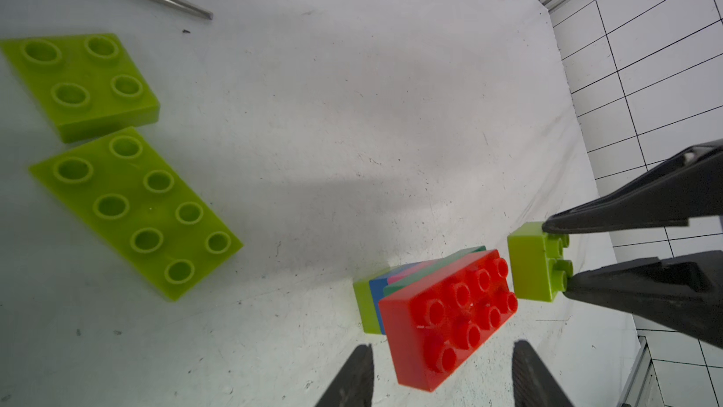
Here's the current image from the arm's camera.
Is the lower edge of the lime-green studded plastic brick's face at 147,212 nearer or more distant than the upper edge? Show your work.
Normal (right, down, forward): [0.51, -0.21, -0.83]
Result: nearer

